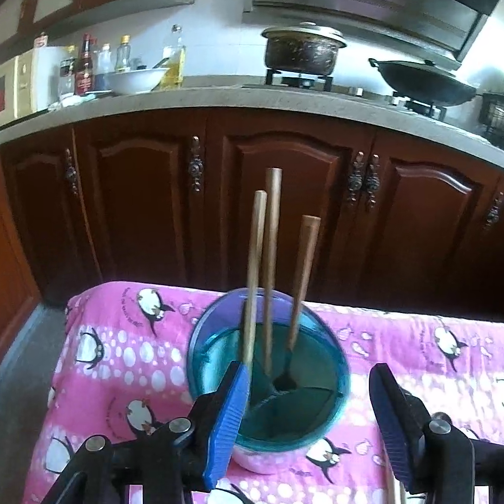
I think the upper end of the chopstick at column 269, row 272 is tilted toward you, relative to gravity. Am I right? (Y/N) N
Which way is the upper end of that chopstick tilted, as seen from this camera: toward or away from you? Toward me.
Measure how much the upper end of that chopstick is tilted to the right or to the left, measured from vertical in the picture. To the right by 2 degrees.
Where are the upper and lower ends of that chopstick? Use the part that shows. column 275, row 167 and column 266, row 378
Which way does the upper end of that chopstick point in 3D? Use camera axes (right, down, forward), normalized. (0.02, -0.98, -0.21)
